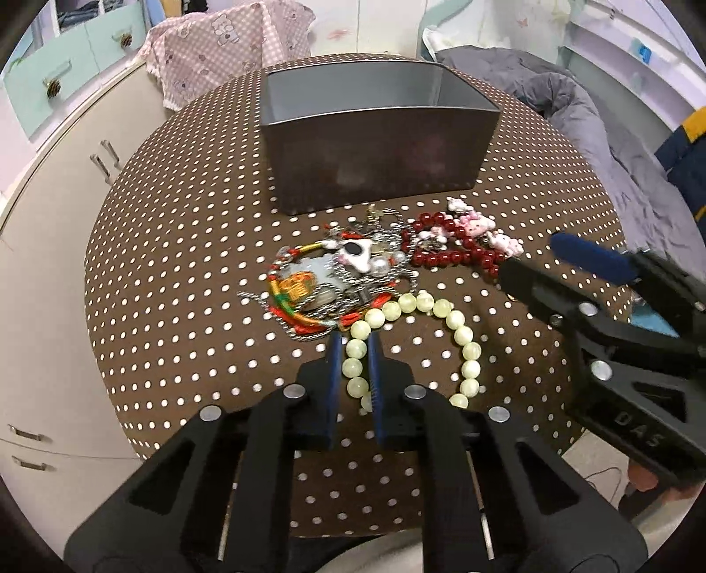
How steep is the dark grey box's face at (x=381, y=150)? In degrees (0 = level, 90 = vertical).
90°

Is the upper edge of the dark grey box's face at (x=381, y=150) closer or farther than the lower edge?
closer

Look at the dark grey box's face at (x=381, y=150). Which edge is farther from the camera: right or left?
right

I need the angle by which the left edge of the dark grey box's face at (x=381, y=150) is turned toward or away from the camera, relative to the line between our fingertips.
toward by 13°

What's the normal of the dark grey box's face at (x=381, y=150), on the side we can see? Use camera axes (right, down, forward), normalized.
[0.22, 0.87, -0.44]

